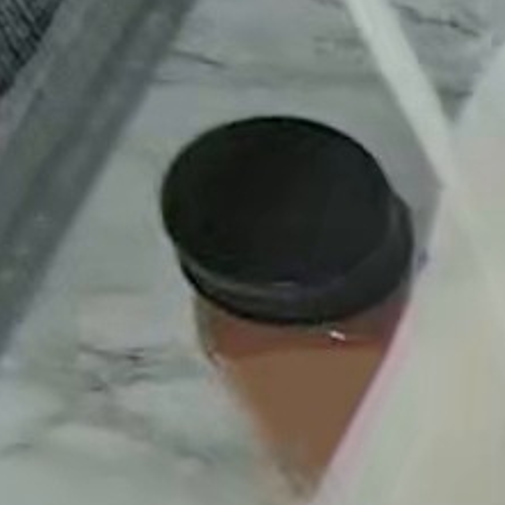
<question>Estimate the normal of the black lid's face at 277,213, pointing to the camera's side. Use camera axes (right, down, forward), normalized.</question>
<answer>x=-0.24, y=-0.49, z=-0.84</answer>
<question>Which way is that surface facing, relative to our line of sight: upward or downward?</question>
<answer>up</answer>
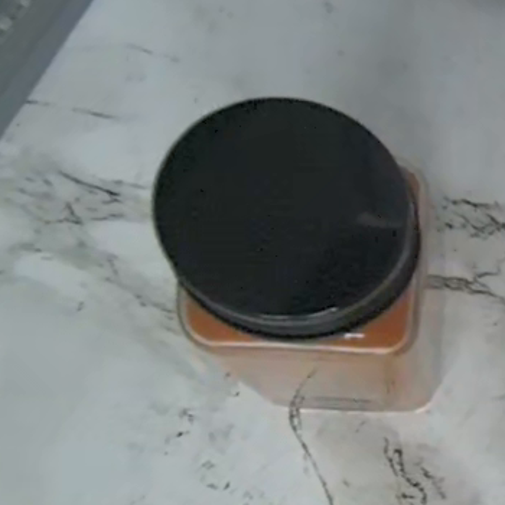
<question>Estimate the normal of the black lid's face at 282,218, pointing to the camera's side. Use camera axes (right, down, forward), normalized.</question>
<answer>x=-0.16, y=-0.22, z=-0.96</answer>
